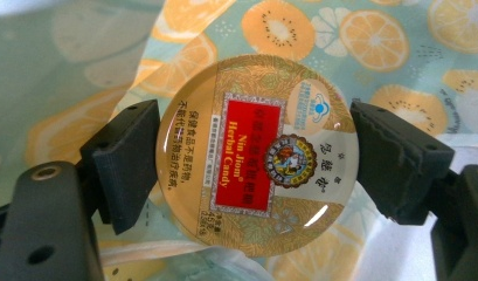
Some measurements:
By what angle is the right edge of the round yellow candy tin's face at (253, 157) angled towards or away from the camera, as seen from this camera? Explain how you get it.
Normal (right, down, forward): (0.01, 0.01, -1.00)
Result: away by 4°
